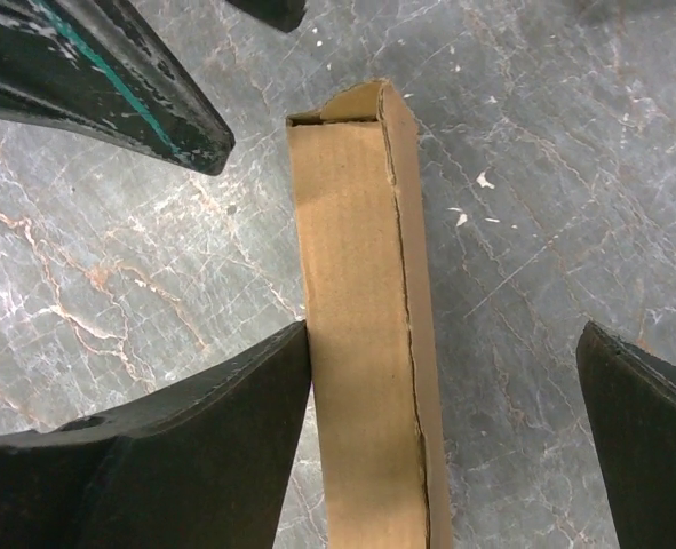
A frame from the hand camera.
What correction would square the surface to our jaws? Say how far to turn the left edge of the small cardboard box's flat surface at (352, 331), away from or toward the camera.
Turn it 1° toward the camera.
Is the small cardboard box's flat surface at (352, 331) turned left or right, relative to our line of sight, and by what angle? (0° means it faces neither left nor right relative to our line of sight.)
12° left.
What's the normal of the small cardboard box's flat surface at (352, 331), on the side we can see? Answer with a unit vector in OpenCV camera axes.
[-0.23, 0.03, -0.97]
